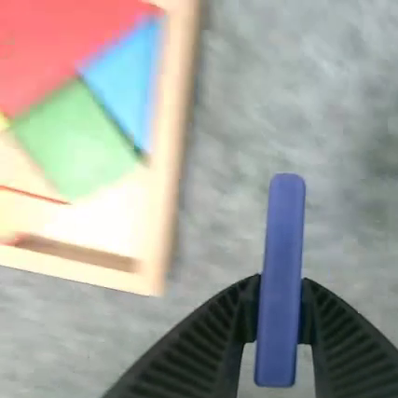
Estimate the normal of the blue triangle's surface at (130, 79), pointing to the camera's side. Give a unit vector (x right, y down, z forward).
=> [-0.22, 0.32, -0.92]
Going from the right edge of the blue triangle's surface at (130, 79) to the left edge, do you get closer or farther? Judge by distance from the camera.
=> farther
